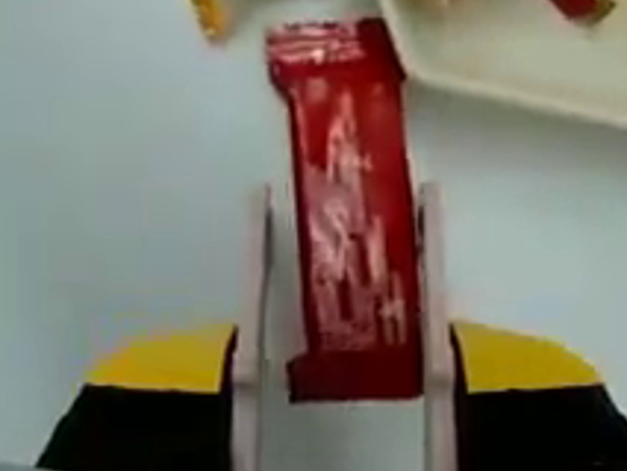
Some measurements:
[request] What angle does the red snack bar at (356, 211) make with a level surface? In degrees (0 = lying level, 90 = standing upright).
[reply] 4°.
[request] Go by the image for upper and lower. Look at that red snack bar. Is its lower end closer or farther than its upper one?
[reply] Closer.
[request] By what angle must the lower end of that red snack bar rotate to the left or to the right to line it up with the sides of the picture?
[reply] Turn it left by 3°.
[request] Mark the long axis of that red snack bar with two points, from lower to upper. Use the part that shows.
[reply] (368, 401) and (344, 20)
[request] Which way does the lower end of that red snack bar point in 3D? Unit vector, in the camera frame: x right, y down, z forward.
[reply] (0.03, 0.98, -0.20)
